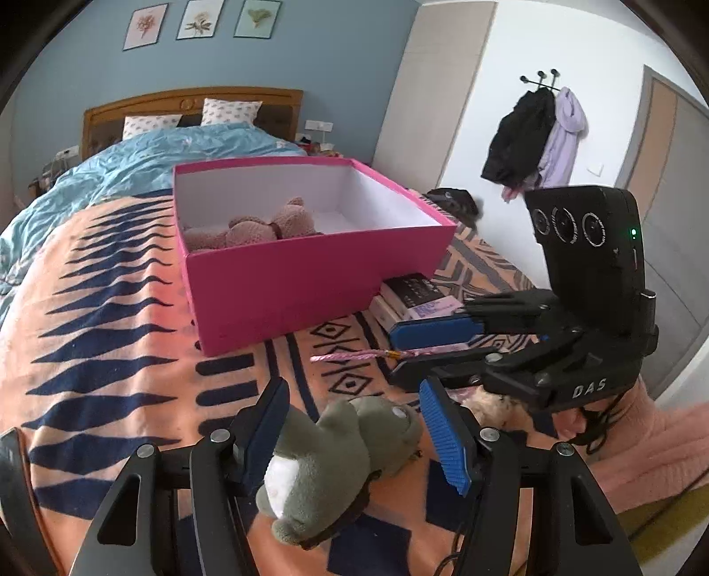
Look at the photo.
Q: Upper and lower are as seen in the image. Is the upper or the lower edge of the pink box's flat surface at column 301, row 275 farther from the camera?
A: The lower edge
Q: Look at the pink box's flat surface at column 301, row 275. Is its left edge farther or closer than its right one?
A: Closer
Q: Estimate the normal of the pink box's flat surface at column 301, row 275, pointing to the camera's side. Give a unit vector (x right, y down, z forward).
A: (0.54, 0.63, -0.56)
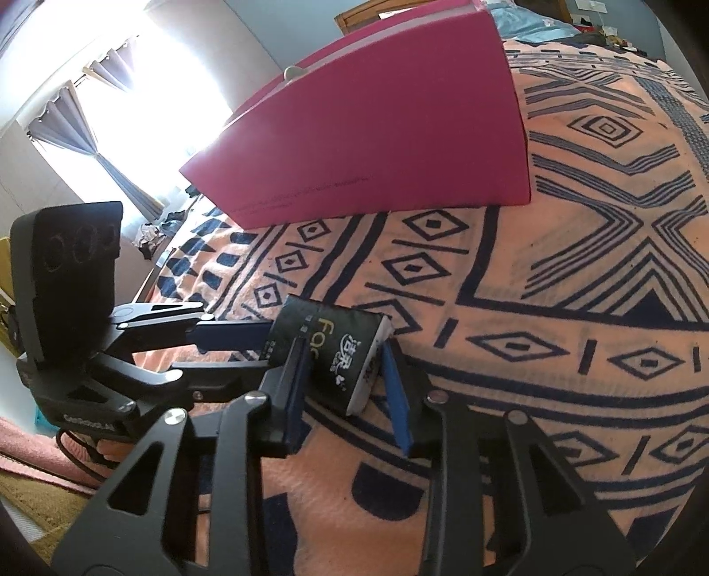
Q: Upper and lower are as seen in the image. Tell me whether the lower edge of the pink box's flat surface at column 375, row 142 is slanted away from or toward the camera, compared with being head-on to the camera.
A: Away from the camera
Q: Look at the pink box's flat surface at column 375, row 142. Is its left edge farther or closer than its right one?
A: Farther
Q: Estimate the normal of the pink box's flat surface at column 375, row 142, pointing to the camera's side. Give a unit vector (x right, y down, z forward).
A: (-0.34, 0.87, -0.36)
